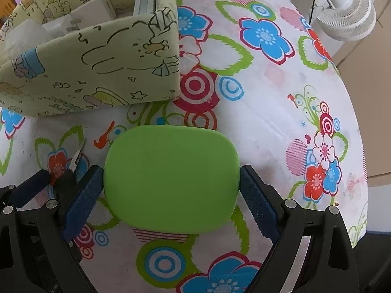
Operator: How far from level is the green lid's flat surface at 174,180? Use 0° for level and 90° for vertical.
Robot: 5 degrees
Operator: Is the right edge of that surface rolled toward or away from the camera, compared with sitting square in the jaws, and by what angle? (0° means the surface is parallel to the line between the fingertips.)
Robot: 2 degrees toward the camera
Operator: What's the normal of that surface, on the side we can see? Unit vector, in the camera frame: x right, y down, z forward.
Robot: [0.10, -0.09, -0.99]
